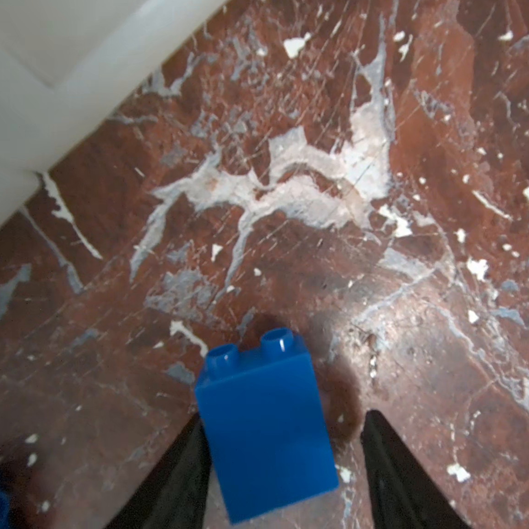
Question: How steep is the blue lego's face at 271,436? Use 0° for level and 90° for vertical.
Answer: 1°

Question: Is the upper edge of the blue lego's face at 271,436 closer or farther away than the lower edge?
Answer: closer

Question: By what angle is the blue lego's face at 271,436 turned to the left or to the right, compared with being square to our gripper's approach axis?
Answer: 5° right

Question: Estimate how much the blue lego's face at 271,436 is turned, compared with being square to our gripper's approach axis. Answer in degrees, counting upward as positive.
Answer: 22

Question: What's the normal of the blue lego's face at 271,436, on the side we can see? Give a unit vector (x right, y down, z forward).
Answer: (0.02, 0.12, -0.99)

